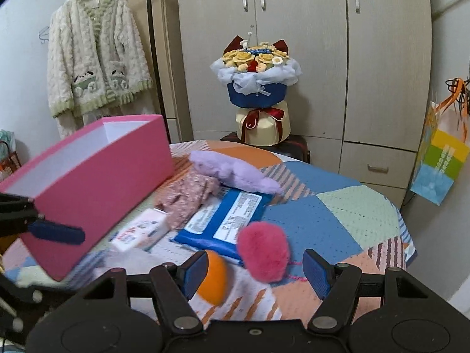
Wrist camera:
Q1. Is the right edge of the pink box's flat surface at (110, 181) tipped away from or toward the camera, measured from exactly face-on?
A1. away from the camera

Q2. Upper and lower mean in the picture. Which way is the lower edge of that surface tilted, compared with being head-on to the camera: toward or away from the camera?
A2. away from the camera

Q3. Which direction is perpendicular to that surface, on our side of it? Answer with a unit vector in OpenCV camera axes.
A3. x=0.89, y=0.16, z=-0.42

